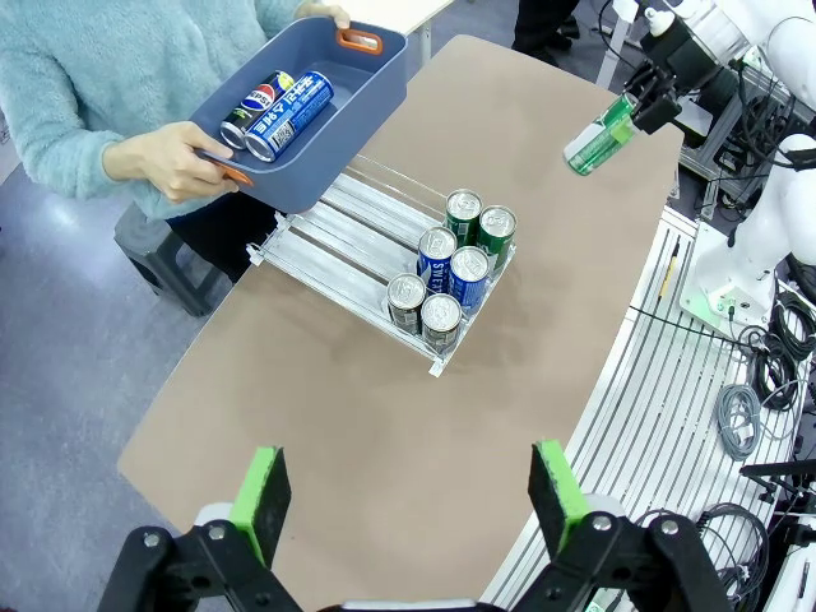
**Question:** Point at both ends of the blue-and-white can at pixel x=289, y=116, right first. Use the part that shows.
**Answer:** x=327, y=79 and x=252, y=153

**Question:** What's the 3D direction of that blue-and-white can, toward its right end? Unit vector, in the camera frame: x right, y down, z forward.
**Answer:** [0.51, -0.79, 0.33]

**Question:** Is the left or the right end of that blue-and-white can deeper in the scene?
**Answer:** the right end

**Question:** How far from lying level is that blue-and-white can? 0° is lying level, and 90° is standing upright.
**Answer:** 2°

